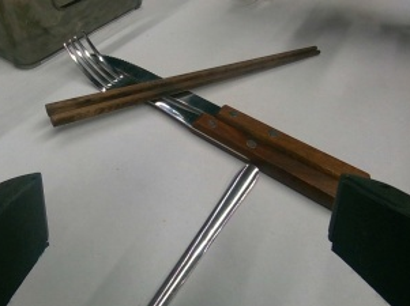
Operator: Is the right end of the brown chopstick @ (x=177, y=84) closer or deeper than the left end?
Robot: Deeper.
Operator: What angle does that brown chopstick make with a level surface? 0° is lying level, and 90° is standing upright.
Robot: 2 degrees.
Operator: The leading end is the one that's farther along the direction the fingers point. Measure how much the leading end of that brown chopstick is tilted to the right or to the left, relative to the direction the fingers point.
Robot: Right by 58 degrees.
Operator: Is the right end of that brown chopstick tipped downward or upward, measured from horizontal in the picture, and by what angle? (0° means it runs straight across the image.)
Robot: Up by 14 degrees.
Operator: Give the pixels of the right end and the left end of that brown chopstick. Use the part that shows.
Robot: (x=319, y=48) and (x=49, y=117)
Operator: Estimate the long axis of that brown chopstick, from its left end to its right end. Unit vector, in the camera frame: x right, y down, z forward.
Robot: [0.76, -0.31, 0.57]
